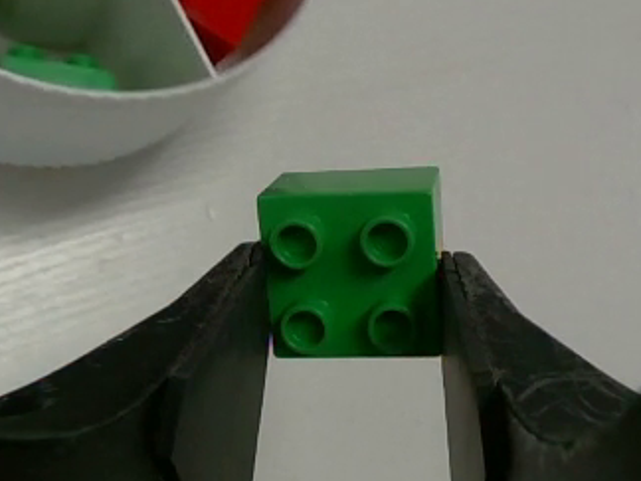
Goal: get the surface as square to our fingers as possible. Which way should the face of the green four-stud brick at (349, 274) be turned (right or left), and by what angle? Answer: turn it right by 4°
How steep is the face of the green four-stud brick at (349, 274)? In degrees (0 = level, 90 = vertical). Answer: 46°
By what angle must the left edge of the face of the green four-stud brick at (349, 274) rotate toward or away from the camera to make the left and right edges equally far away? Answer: turn it toward the camera by 6°
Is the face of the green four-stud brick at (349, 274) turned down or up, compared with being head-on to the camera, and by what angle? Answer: down by 17°
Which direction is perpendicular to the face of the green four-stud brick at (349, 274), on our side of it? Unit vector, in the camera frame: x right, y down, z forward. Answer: x=-0.14, y=0.24, z=-0.96
